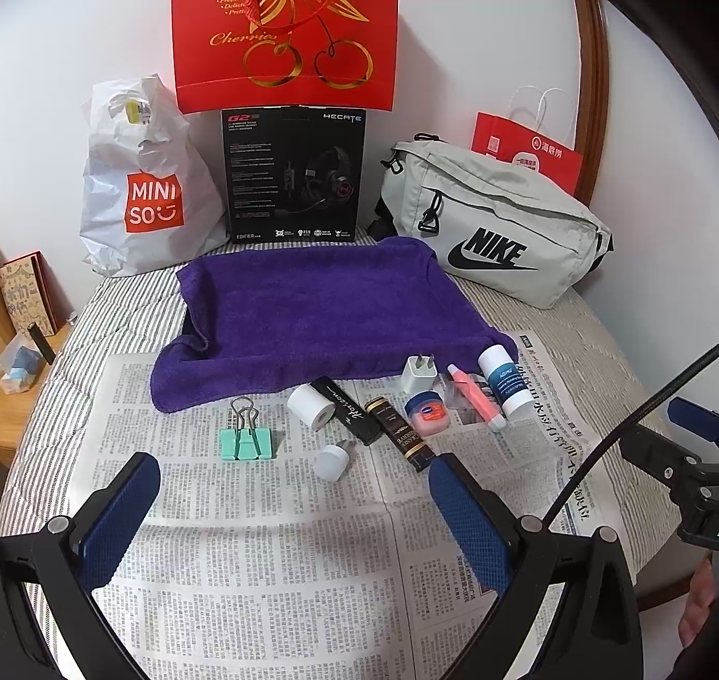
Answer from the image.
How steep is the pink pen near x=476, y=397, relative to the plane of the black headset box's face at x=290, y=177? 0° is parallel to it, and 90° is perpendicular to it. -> 68°
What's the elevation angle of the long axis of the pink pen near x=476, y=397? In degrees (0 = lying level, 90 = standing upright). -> 1°
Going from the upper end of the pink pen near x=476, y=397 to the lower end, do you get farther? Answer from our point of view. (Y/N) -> N
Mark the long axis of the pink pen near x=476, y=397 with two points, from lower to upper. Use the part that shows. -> x=502, y=428 and x=449, y=367
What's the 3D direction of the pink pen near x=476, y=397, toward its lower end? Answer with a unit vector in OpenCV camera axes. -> [0.54, 0.63, -0.56]
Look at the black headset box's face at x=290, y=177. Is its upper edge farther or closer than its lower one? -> closer
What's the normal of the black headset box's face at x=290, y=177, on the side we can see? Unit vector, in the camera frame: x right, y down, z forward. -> [0.19, 0.69, -0.69]
